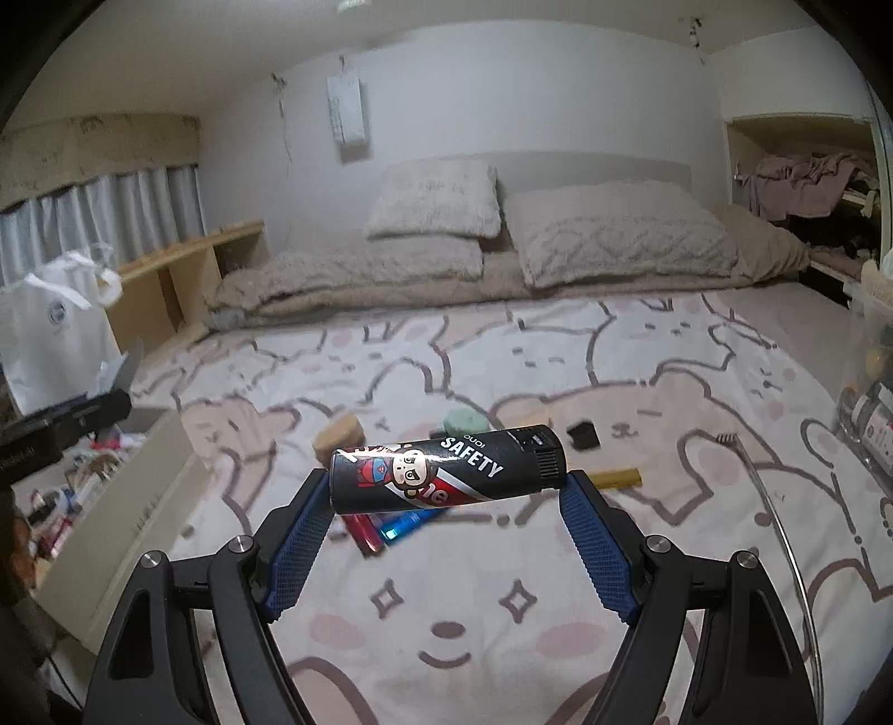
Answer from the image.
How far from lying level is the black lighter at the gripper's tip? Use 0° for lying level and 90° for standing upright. 3°
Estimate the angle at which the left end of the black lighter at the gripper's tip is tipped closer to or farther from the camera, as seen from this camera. closer by 1°
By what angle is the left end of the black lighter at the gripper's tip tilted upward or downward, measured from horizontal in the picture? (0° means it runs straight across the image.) down by 8°
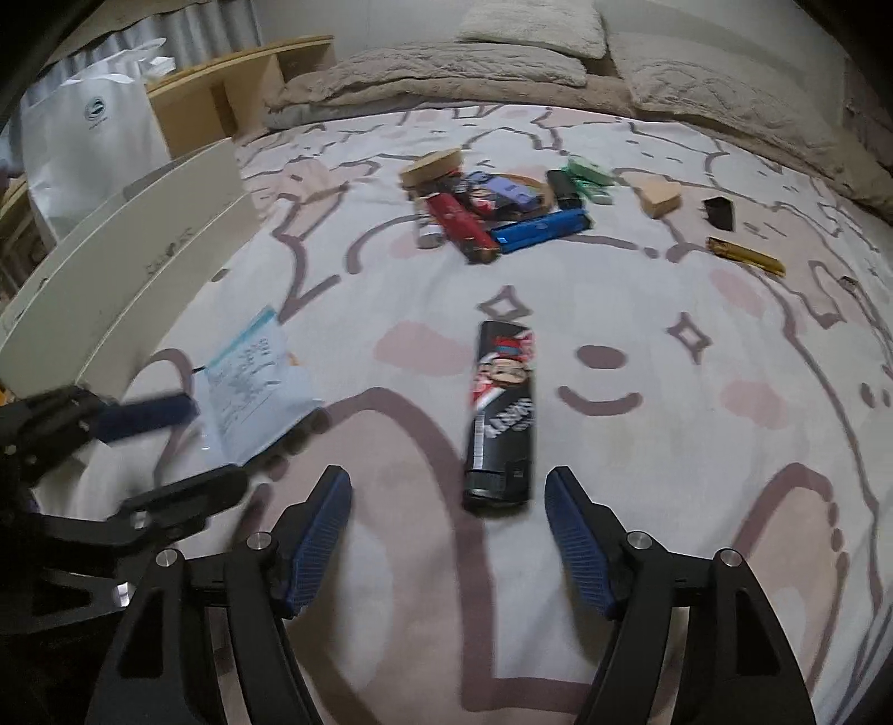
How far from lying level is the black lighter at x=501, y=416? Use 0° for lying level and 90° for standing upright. 3°
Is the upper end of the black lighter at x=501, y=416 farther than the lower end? yes
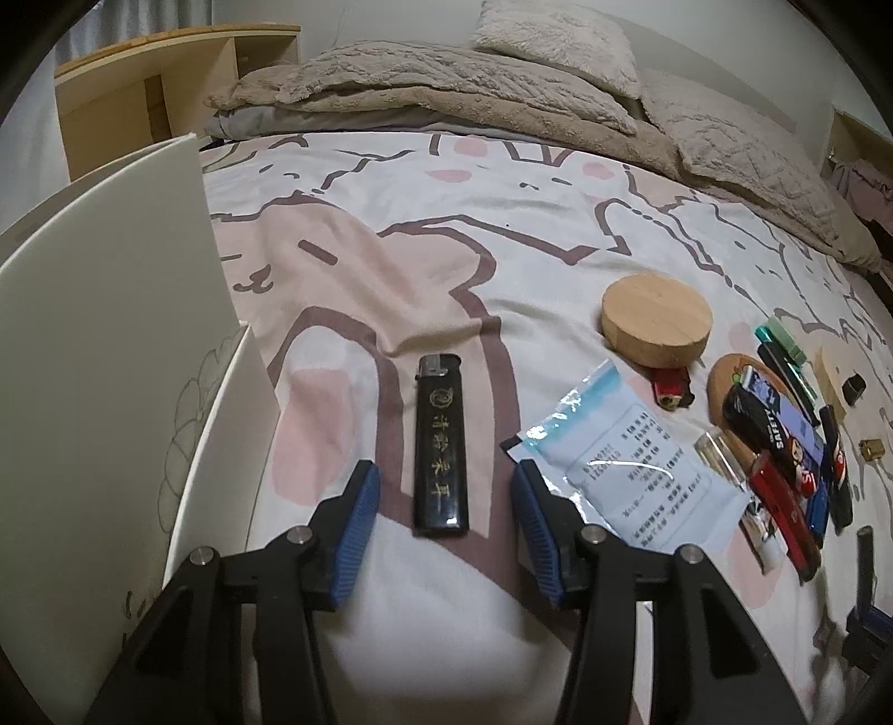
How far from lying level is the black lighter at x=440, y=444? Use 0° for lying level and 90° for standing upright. 2°
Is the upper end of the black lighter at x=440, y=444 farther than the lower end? yes
